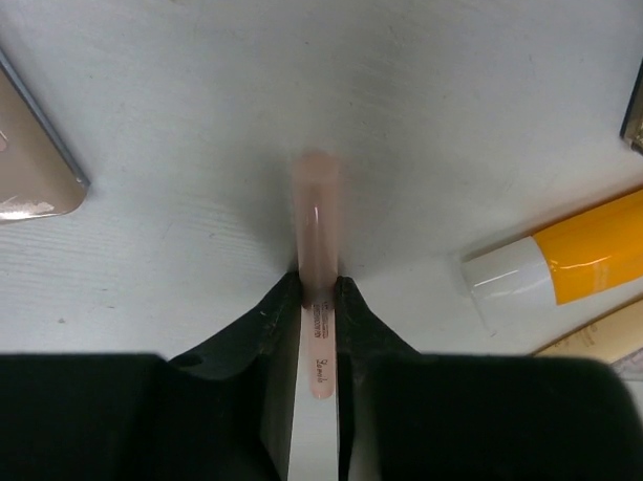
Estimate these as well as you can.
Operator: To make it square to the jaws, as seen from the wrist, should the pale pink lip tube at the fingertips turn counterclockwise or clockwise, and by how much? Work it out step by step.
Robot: Ends: upper (x=314, y=152); lower (x=322, y=398)
Axis, lower to upper (right, down, forward): (-0.02, -0.79, -0.62)
Fingers: (0.02, -0.78, 0.63)
Result: 0 deg.
